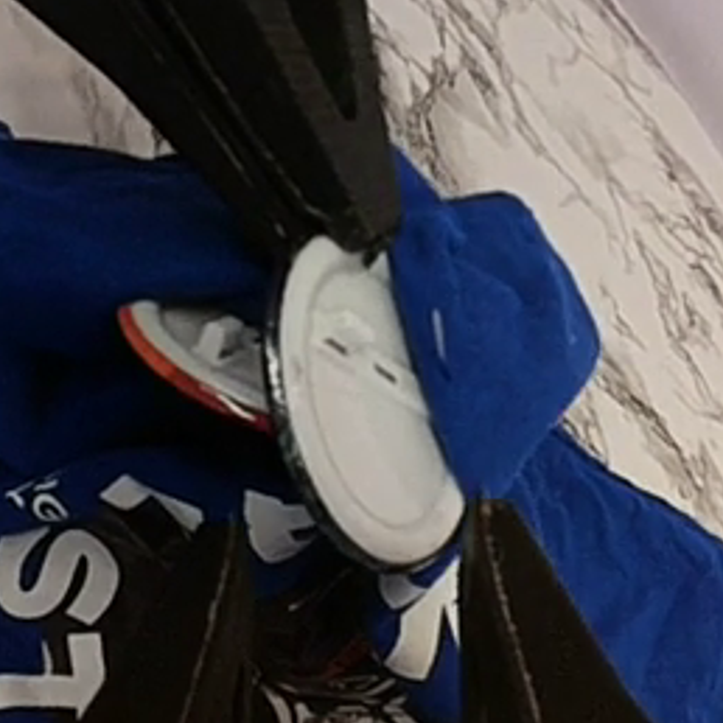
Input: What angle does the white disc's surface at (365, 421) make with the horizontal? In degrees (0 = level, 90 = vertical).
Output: 20 degrees
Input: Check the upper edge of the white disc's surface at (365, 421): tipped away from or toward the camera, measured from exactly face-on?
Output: Away
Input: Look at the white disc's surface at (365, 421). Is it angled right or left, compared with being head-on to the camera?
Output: Right
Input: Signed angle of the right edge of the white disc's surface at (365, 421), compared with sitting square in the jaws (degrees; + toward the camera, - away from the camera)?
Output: -53
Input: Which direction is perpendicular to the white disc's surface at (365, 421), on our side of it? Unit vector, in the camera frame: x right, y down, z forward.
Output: (0.81, -0.22, -0.54)
